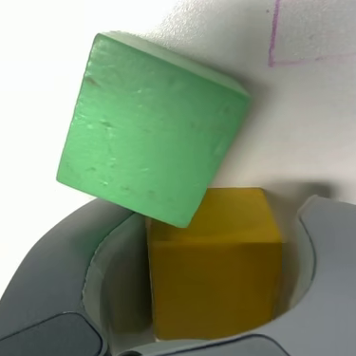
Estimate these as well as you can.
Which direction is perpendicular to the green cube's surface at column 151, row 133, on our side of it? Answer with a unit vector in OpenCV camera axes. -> (0.03, 0.35, -0.94)
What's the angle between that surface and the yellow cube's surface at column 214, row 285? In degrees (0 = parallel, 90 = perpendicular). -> 4 degrees
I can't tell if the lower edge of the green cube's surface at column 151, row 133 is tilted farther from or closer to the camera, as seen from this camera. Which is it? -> farther from the camera
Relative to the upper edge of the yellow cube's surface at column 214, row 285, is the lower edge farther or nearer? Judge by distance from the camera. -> farther
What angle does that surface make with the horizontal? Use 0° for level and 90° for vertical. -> 5 degrees
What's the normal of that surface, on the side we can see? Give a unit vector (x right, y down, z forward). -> (0.02, 0.28, -0.96)
